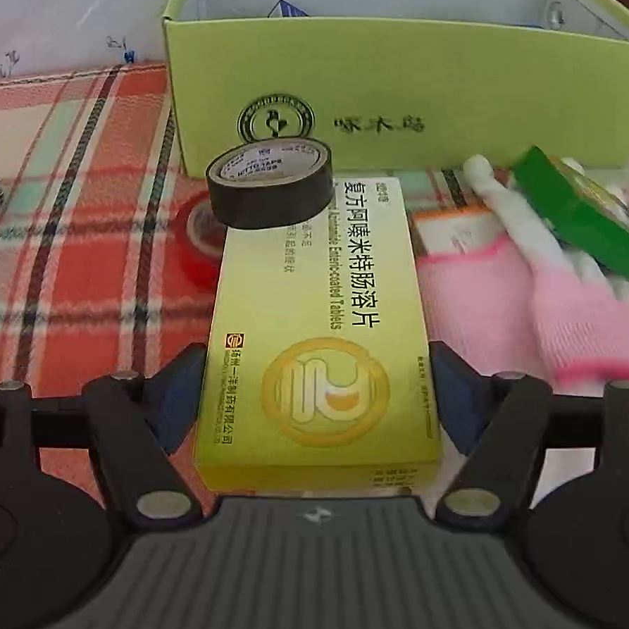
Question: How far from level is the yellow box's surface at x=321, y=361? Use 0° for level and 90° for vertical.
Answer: 6 deg

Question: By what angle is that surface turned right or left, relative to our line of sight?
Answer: Left by 1 deg

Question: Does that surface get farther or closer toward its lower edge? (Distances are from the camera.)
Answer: Closer

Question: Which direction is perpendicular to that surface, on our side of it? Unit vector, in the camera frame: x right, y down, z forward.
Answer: [-0.03, -0.58, -0.82]

